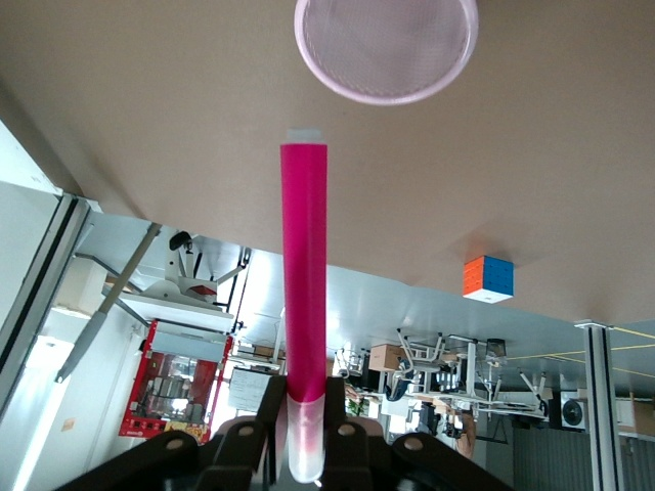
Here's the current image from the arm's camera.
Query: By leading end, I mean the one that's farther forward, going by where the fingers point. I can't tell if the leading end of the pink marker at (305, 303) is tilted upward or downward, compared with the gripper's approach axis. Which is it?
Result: down
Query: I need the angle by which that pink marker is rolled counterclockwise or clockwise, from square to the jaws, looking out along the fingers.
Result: CW by 3 deg
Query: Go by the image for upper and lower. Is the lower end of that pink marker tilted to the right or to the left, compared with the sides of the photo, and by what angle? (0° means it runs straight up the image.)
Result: 0 deg
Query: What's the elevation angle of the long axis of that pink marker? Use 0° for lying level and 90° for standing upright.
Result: 46 deg
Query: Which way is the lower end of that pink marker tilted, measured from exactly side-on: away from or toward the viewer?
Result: away
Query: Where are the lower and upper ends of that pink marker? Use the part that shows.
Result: (305, 482) and (305, 142)
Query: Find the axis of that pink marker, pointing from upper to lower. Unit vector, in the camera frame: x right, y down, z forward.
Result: (-0.02, 0.93, 0.38)
